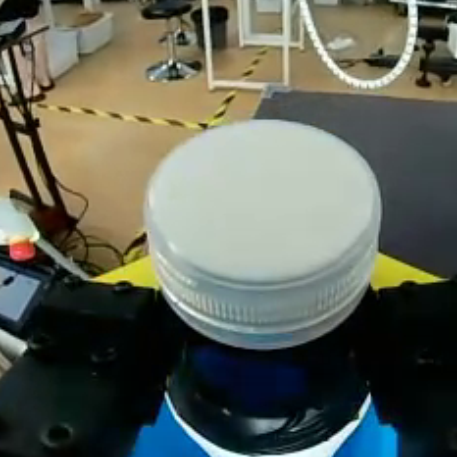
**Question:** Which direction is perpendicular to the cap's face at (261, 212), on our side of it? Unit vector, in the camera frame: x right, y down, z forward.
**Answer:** (-0.11, -0.51, -0.85)

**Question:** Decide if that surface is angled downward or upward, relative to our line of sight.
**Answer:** Up

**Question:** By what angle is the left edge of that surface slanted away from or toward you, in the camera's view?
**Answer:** 3° away

